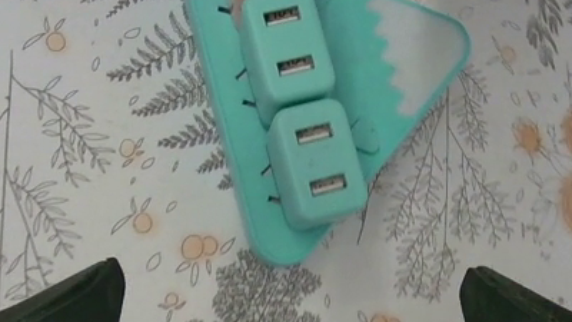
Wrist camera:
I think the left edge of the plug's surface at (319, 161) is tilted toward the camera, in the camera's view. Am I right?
yes
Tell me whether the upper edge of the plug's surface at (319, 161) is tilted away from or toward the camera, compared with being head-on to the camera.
away
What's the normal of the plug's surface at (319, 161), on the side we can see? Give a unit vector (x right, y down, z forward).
x=0.12, y=-0.18, z=-0.98
